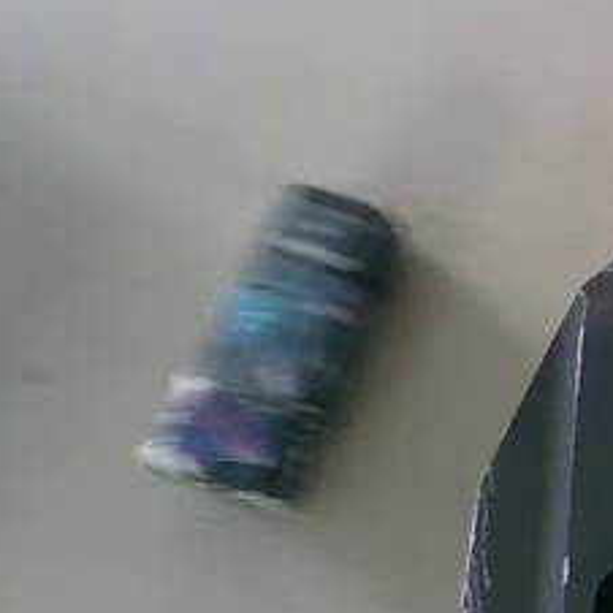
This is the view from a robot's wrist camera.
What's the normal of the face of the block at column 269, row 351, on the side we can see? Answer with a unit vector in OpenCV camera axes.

x=-0.32, y=-0.32, z=-0.89

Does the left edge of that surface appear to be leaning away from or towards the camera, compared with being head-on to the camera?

Away.

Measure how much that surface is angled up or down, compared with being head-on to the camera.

17 degrees up.

